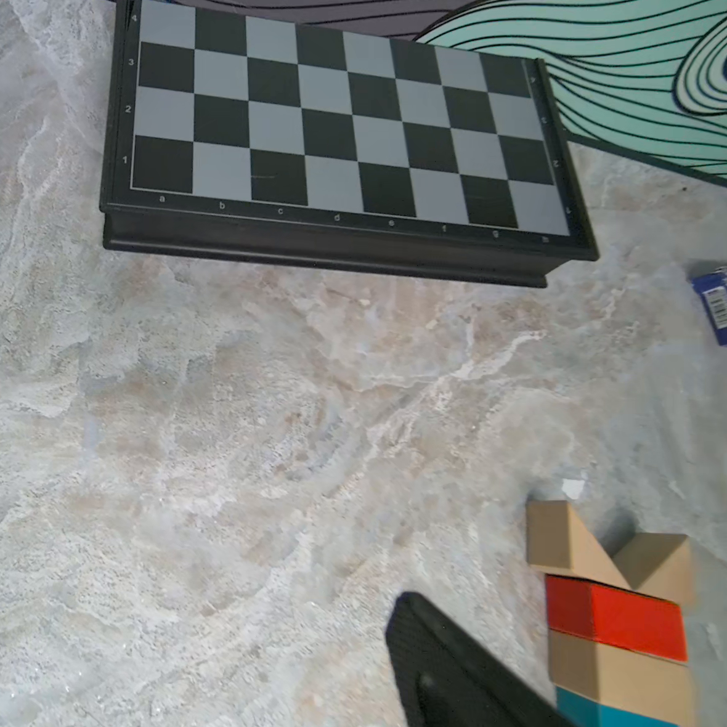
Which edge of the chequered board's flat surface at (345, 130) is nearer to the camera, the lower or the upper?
Lower.

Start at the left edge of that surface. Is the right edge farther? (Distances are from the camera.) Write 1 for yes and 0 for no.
1

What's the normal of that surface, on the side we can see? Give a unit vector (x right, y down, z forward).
[0.48, -0.31, -0.82]

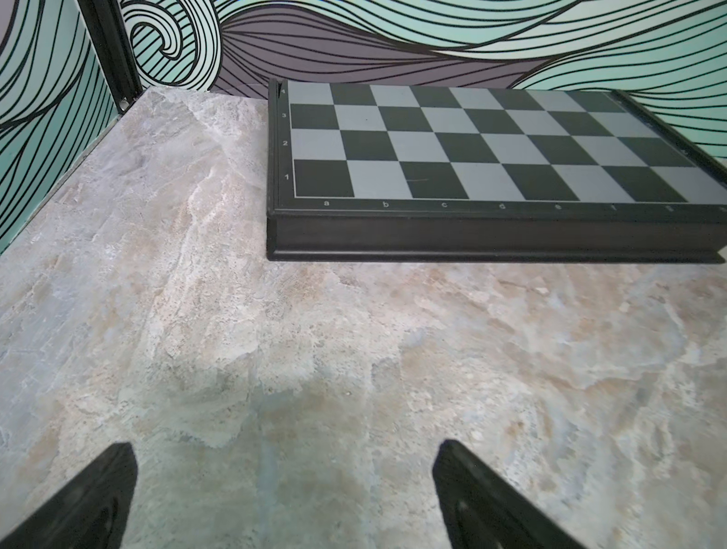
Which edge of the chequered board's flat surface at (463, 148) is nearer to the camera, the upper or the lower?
Lower.

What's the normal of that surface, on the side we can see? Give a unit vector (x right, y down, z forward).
[0.23, -0.60, -0.76]

